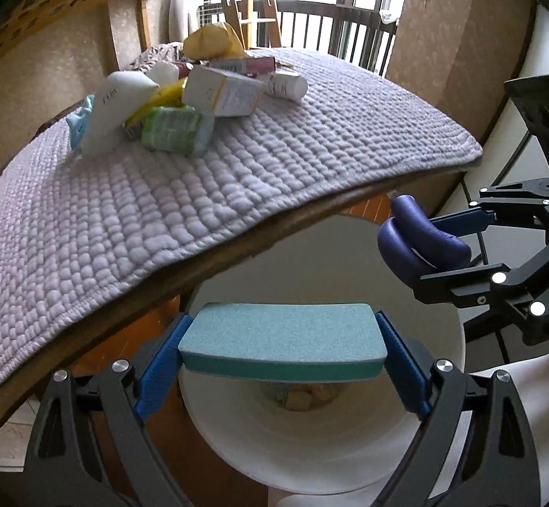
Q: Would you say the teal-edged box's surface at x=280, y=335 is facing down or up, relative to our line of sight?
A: up
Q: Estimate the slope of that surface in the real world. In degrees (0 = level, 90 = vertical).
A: 36 degrees
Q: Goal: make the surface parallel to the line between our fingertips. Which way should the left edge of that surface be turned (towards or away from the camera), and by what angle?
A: turn it towards the camera by 3 degrees
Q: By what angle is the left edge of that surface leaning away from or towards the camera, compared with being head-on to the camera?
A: away by 3 degrees
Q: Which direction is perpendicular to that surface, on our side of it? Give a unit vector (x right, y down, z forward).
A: (-0.05, -0.92, -0.40)
